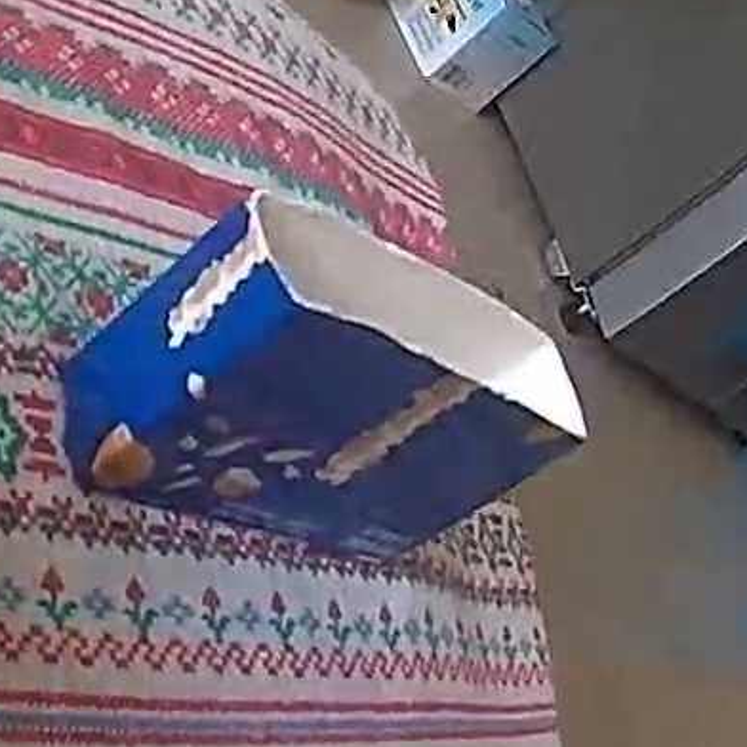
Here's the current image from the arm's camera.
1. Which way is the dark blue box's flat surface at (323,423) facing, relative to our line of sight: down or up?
down
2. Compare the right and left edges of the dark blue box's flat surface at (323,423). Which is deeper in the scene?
right
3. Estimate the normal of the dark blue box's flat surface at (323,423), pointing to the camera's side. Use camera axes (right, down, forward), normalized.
(0.27, 0.83, -0.49)
